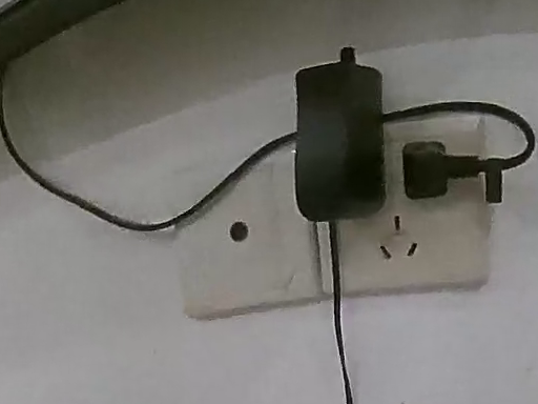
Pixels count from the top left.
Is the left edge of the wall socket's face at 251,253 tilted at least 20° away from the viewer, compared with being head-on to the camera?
yes
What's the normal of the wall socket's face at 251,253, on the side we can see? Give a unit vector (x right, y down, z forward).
x=-0.46, y=0.07, z=-0.89
